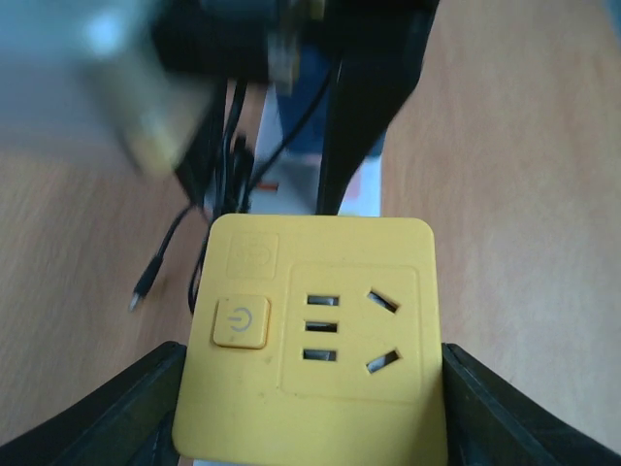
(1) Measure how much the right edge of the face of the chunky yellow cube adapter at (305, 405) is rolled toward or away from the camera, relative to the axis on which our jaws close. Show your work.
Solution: Normal (right, down, forward): x=-0.05, y=-0.39, z=-0.92
Line between the fingertips: x=1.00, y=0.01, z=-0.01
Result: toward the camera by 3°
